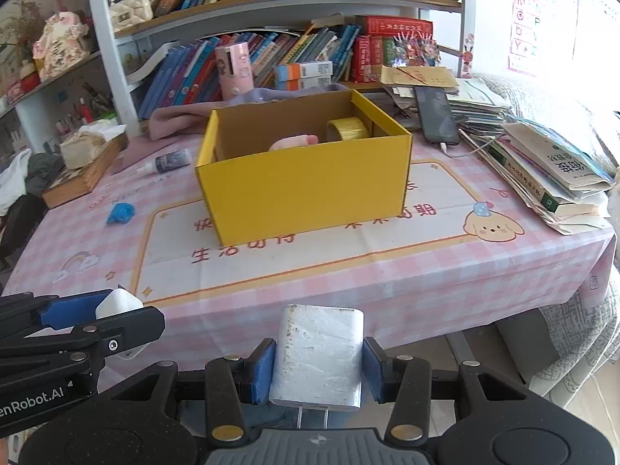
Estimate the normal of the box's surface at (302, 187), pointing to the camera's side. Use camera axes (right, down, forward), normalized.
(0.20, 0.65, -0.73)
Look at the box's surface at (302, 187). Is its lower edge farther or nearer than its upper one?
Farther
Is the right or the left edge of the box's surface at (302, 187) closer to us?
Left
